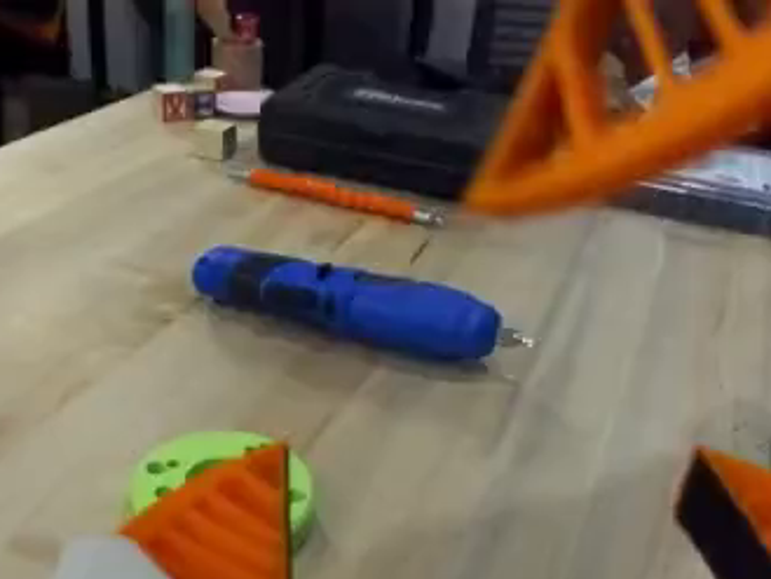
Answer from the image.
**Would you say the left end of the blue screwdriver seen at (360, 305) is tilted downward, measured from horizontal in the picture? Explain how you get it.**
Ends: left (193, 268); right (531, 343)
Result: No

